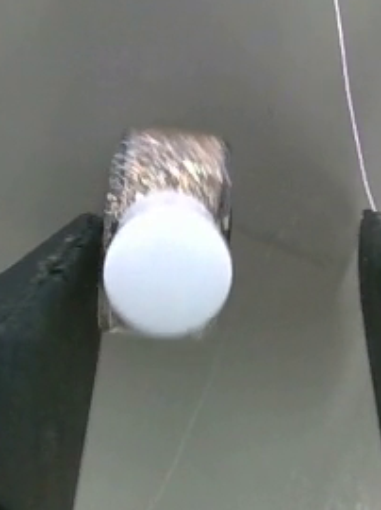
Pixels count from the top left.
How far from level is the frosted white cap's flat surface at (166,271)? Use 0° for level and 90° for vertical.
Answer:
36 deg
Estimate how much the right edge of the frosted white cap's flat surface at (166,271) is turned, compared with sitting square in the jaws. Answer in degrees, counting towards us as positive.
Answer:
11
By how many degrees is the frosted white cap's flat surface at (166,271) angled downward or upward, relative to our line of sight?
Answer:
22 deg upward
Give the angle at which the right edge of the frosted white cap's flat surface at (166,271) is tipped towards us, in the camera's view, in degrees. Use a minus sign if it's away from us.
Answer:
18
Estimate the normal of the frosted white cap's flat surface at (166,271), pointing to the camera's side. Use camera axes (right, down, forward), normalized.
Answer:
(-0.25, -0.39, -0.89)
